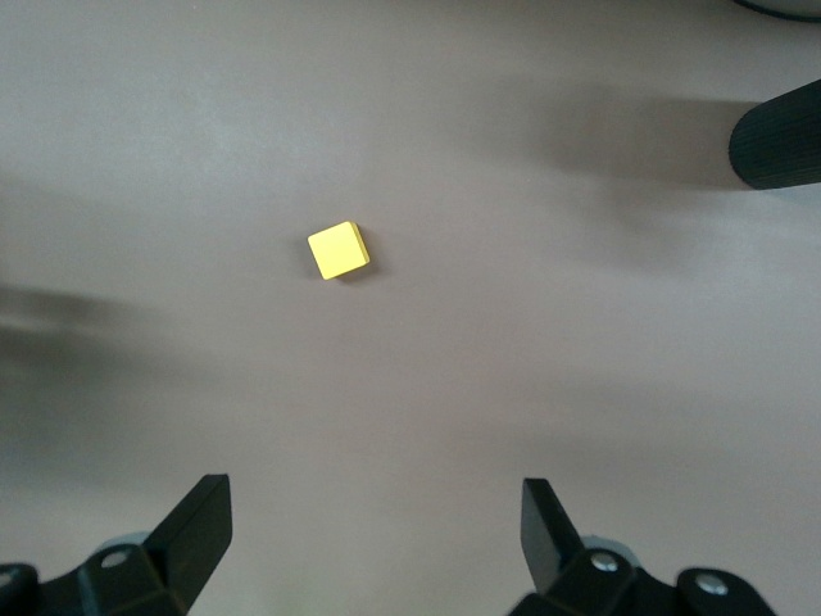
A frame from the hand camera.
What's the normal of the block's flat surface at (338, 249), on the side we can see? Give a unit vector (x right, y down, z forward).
x=-0.05, y=0.12, z=-0.99
